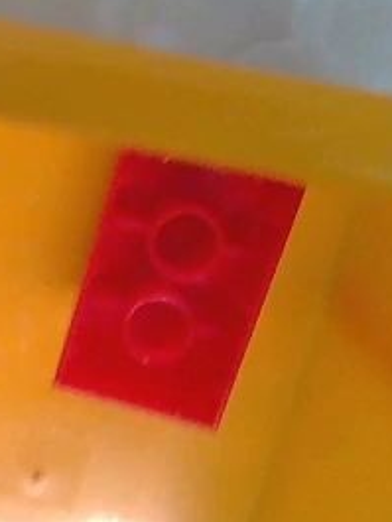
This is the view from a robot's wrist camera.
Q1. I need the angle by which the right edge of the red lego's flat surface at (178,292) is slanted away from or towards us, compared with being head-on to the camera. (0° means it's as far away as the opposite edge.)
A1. Away by 3 deg.

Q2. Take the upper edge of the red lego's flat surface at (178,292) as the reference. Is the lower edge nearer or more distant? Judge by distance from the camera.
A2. More distant.

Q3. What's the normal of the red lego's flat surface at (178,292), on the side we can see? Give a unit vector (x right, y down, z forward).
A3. (0.08, 0.19, -0.98)

